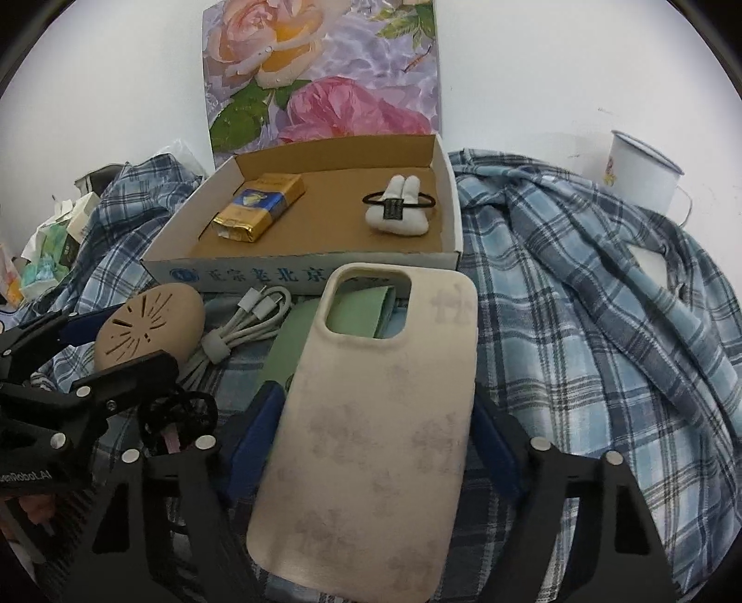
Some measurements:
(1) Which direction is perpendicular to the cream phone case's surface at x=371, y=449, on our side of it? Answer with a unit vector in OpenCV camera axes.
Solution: x=-0.09, y=-0.56, z=-0.82
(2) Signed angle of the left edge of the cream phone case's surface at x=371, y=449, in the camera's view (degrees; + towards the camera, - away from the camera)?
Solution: -5
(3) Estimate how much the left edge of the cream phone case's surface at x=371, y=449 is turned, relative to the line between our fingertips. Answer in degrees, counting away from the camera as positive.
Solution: 6
